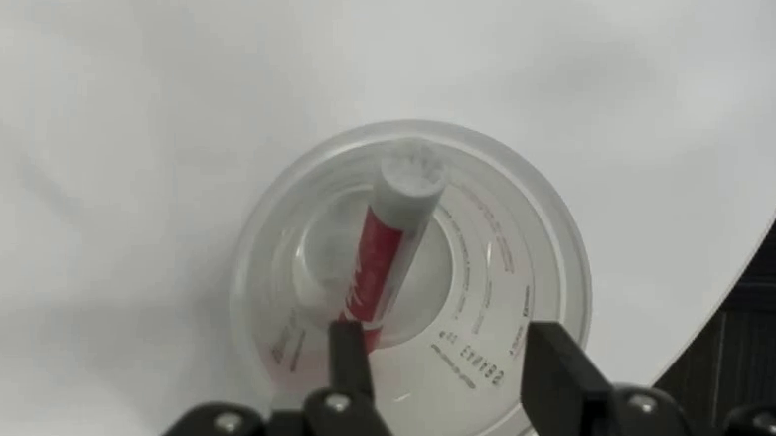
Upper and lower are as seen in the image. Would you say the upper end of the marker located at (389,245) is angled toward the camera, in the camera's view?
yes
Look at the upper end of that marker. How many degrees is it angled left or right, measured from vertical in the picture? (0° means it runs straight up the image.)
right by 20°
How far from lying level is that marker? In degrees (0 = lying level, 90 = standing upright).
56°
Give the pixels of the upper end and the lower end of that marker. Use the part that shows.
(427,142) and (352,346)
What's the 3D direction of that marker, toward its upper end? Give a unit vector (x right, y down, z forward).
x=0.18, y=-0.54, z=-0.82
